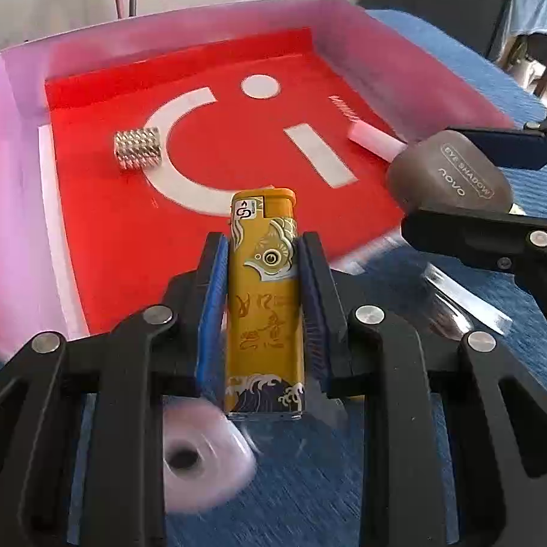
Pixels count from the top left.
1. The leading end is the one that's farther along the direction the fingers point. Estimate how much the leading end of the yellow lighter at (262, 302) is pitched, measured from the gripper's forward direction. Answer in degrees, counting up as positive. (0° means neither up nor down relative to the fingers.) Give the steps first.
Ends: upper (262, 187); lower (263, 415)
Axis, lower to upper (right, down, forward): (-0.02, -0.94, 0.35)
Fingers: (-0.04, -0.57, 0.82)
Result: 35
